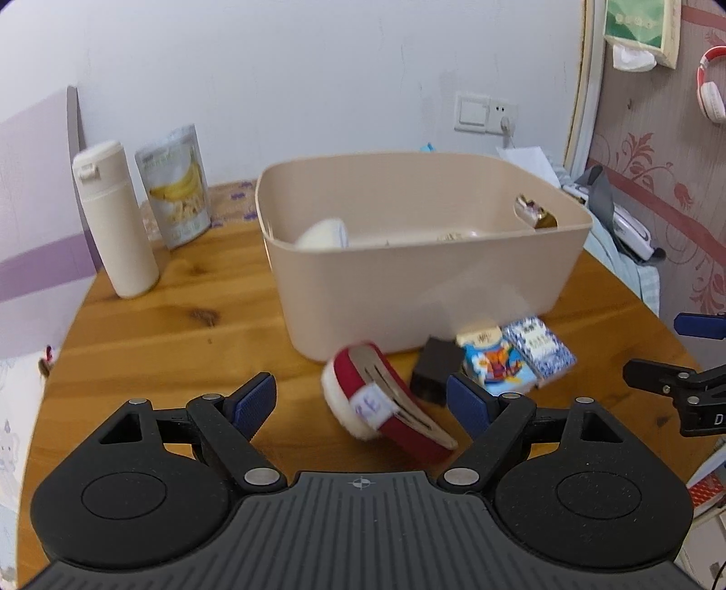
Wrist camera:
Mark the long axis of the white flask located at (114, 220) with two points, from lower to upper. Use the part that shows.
(141, 294) and (95, 145)
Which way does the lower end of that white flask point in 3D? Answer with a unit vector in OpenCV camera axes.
[-0.05, 0.77, 0.64]
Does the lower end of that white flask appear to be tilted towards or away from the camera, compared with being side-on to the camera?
Away.
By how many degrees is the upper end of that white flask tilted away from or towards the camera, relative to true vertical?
Towards by 2°.
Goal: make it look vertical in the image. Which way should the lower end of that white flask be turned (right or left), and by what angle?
Turn it left by 17°.
